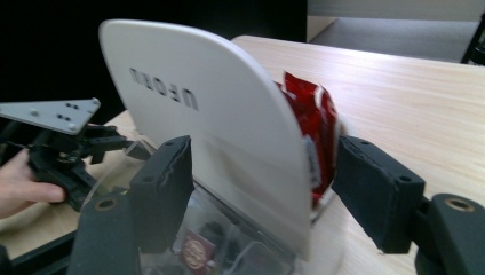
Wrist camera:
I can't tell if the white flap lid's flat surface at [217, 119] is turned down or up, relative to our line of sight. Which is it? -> down
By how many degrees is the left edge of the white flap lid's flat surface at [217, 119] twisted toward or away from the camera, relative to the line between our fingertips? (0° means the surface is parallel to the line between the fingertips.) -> 43 degrees away from the camera
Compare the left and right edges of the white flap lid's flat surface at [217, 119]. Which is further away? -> the left edge
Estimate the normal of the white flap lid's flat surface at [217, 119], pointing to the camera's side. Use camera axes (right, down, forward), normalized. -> (-0.68, 0.49, -0.54)
